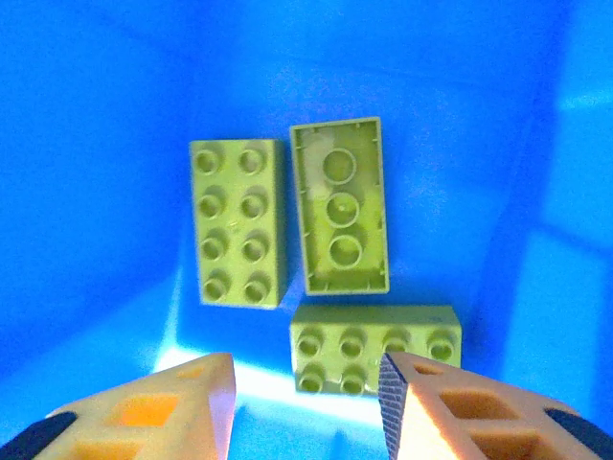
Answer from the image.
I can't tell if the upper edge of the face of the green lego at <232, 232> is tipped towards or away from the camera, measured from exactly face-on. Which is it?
towards

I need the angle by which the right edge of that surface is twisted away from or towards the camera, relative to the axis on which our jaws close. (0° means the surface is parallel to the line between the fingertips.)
9 degrees towards

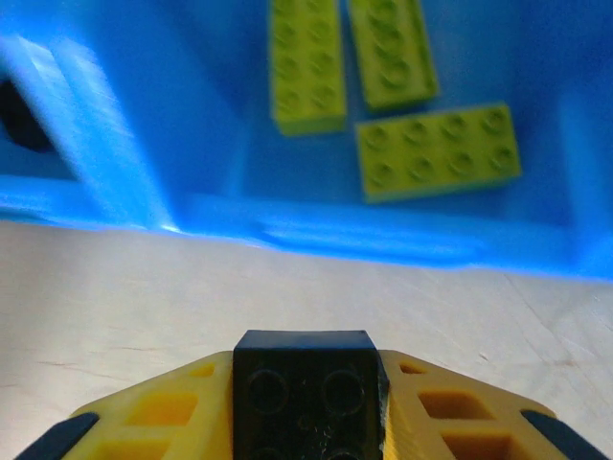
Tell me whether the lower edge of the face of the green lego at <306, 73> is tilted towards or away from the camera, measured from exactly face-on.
towards

